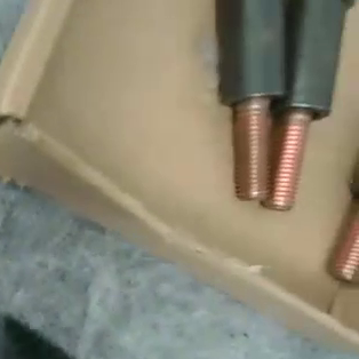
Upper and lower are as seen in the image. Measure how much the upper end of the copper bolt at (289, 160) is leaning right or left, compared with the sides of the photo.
right by 10°
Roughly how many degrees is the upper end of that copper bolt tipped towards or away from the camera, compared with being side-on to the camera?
away from the camera by 10°
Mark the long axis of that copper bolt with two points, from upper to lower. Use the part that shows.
(298, 108) and (280, 210)
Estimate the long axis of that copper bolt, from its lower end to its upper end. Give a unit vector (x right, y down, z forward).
x=0.12, y=-0.98, z=0.12
